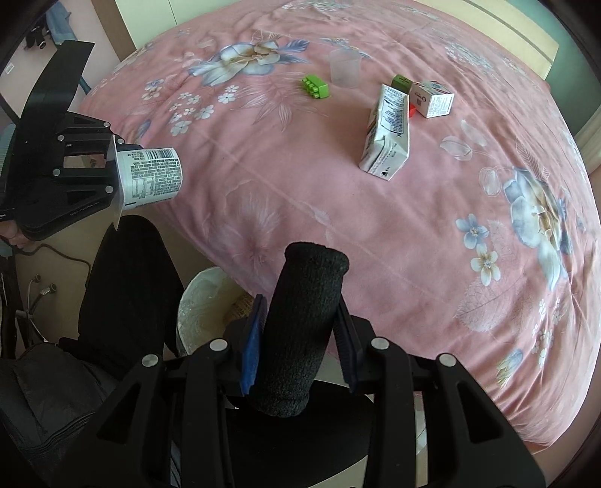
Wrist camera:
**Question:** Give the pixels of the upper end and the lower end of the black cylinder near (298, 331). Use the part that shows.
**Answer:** (320, 245) and (273, 416)

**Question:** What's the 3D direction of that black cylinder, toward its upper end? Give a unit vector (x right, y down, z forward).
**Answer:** x=0.26, y=-0.94, z=0.20

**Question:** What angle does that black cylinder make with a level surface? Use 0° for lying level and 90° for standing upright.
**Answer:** 7 degrees

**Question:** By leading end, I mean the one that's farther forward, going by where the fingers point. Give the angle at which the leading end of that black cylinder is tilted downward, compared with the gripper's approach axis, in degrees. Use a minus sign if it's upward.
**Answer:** -64

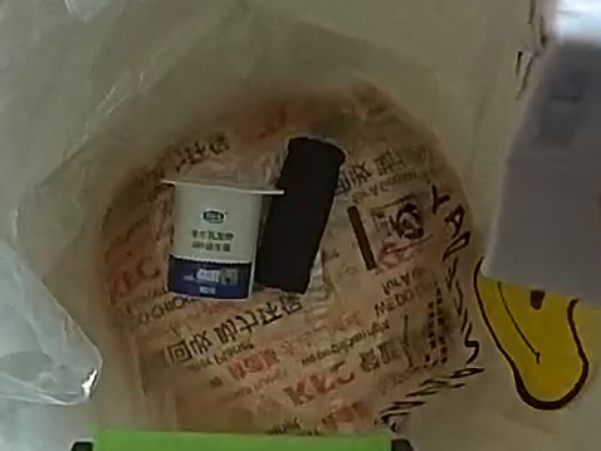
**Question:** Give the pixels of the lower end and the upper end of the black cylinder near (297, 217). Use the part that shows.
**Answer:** (275, 297) and (319, 138)

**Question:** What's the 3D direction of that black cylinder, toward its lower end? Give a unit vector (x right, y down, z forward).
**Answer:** x=-0.27, y=0.96, z=-0.04

